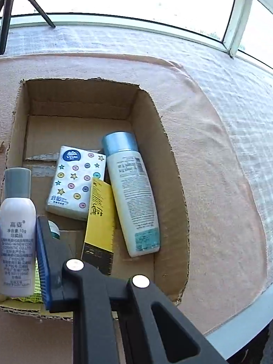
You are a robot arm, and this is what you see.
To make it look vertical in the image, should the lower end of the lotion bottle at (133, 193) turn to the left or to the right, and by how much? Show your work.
Ends: lower (144, 255); upper (115, 131)
Result: turn it to the left by 13°
